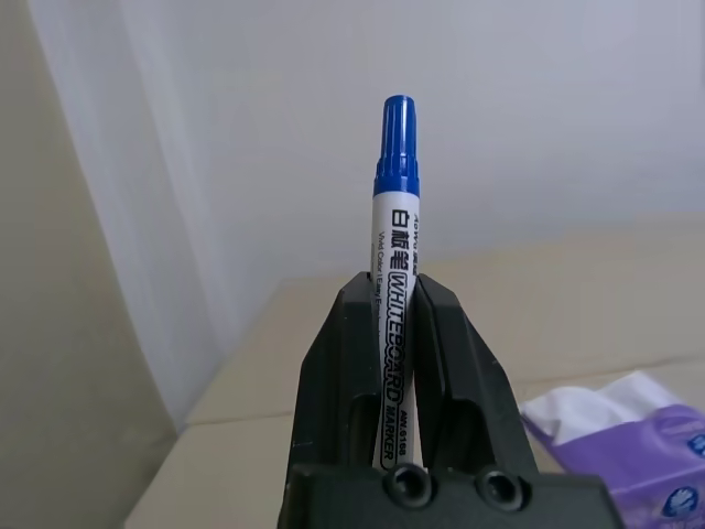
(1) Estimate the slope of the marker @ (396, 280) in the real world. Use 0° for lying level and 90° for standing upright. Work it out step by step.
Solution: Ends: upper (396, 95); lower (394, 469)
Axis, lower to upper (right, down, forward): x=0.03, y=-0.98, z=0.20
Up: x=-0.21, y=-0.93, z=-0.29
Result: 58°
